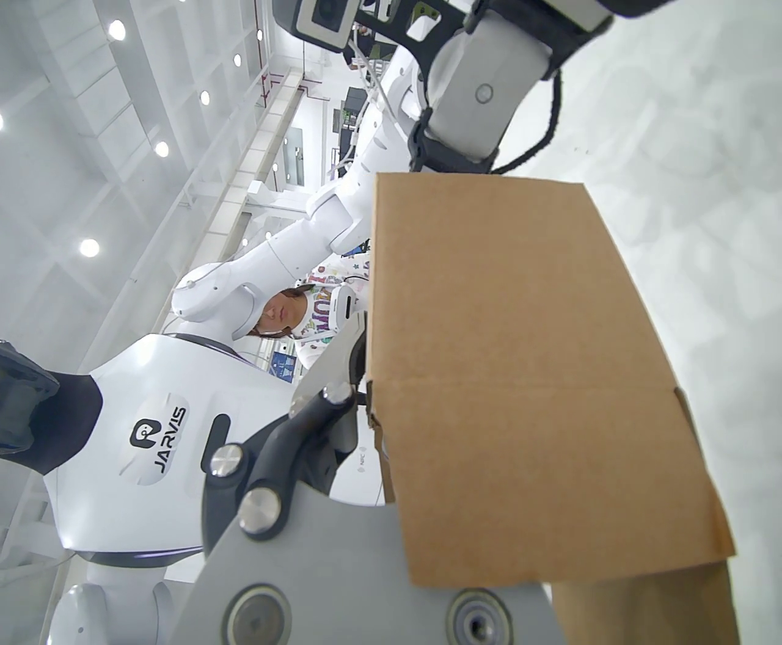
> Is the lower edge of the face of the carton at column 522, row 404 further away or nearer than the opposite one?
Nearer
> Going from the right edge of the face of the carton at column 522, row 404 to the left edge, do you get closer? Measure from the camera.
Yes
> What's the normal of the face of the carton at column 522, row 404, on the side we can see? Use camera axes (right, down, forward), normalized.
[0.07, -0.48, -0.88]
